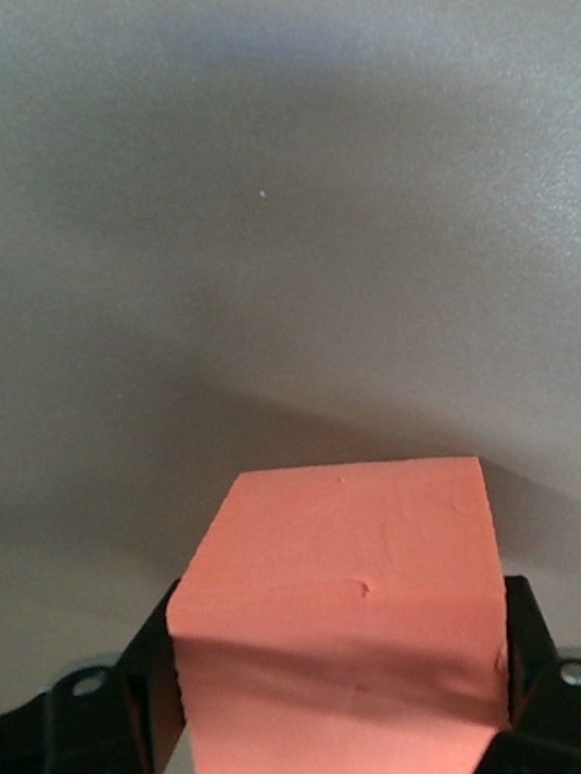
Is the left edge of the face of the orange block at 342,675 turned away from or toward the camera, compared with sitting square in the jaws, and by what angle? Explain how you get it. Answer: Normal (right, down, forward): [-0.18, 0.24, -0.96]
Line between the fingertips: [0.99, -0.01, -0.15]
Result: Away by 2 degrees.
